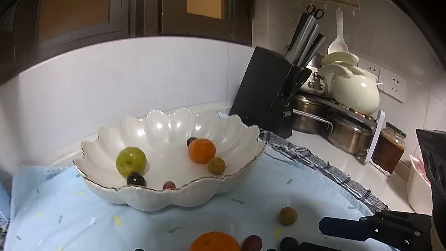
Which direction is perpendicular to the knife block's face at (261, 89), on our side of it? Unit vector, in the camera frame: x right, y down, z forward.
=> [-0.72, 0.21, -0.67]
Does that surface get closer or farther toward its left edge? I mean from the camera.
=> farther
